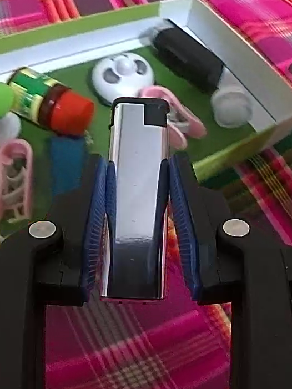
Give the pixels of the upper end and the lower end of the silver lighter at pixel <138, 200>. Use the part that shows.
<142, 97> and <133, 301>
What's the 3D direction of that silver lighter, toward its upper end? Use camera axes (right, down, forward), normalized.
x=0.03, y=-0.98, z=0.20
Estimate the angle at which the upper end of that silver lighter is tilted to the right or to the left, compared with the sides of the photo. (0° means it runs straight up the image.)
right by 3°
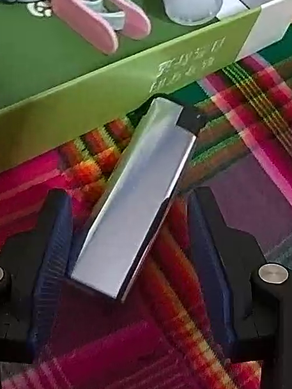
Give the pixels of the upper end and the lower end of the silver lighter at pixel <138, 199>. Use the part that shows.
<180, 103> and <94, 293>
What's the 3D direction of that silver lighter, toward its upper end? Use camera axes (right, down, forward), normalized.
x=0.37, y=-0.85, z=0.36
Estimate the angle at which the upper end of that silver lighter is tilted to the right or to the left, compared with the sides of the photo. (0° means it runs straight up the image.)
right by 24°
